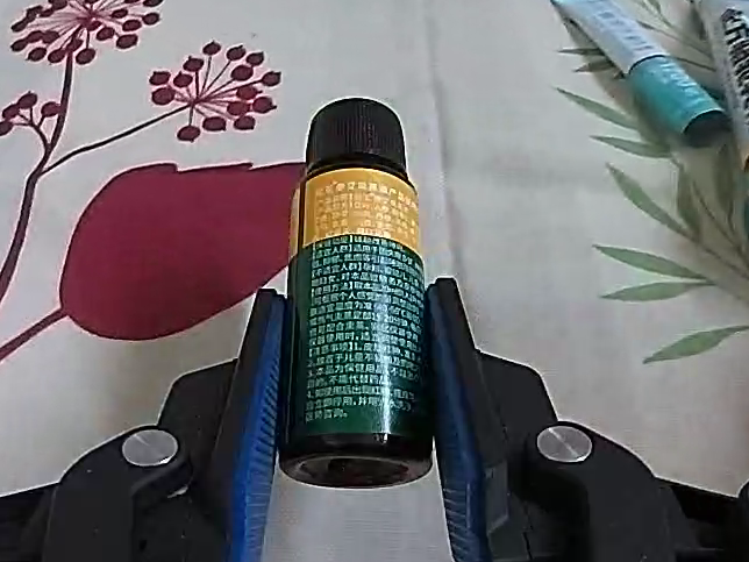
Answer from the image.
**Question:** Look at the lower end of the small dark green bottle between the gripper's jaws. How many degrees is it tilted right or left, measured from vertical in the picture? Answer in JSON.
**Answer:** {"direction": "none", "degrees": 0}

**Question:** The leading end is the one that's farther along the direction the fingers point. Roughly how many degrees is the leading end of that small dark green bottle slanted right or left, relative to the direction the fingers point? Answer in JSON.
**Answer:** {"direction": "none", "degrees": 0}

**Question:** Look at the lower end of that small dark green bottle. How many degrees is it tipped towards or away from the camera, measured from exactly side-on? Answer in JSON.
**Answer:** {"direction": "towards", "degrees": 32}

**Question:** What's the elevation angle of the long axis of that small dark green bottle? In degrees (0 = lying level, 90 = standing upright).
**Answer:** 2°

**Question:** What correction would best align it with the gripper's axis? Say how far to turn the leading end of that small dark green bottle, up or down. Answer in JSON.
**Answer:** {"turn": "down", "degrees": 32}

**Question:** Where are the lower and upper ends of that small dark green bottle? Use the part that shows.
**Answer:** (358, 487) and (357, 99)

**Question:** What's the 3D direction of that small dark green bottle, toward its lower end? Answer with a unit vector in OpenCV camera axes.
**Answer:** (0.02, 0.86, -0.51)

